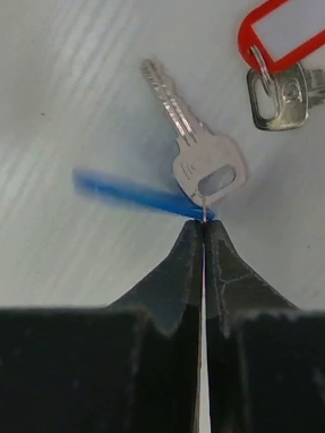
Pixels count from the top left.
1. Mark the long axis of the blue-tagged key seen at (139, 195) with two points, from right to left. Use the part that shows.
(204, 213) and (72, 177)
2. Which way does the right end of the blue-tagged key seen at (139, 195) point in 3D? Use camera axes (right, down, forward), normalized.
(0.96, 0.26, -0.07)
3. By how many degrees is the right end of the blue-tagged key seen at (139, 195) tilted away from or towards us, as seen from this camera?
8° towards us
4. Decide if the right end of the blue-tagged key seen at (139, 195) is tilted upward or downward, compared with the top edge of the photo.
Downward
